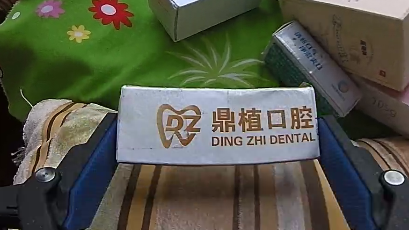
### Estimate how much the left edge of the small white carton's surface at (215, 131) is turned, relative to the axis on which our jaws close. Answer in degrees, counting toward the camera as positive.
4

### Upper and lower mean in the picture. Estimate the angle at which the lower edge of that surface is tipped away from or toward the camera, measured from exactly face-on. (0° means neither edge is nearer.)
toward by 7 degrees

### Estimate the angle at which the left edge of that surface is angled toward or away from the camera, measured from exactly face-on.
toward by 5 degrees

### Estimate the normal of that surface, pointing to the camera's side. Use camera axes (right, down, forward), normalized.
(0.04, -0.17, -0.98)

